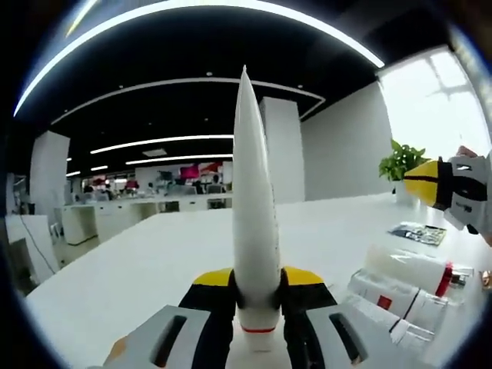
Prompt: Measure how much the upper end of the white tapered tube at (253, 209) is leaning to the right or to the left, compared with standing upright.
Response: 1° left

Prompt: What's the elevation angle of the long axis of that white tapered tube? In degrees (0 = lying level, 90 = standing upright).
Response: 87°

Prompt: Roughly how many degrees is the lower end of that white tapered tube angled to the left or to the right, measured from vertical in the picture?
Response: 4° right

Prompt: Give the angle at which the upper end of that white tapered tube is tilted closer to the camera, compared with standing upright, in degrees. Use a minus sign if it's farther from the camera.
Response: -3

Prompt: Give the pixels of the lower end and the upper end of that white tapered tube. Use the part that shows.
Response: (263, 350) and (245, 67)

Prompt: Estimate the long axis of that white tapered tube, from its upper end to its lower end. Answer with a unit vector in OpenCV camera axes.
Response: x=0.06, y=1.00, z=-0.06

